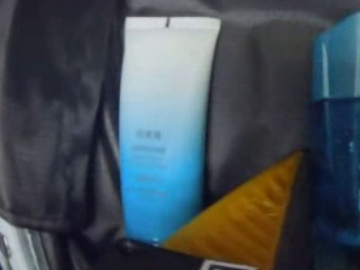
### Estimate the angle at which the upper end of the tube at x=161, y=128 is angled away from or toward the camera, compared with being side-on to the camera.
5° away

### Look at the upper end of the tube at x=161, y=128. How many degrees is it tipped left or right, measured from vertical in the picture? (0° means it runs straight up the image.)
3° right

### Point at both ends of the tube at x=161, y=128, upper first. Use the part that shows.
x=174, y=11 and x=163, y=244

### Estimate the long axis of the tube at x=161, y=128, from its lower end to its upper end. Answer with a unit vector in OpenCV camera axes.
(0.07, -1.00, 0.07)

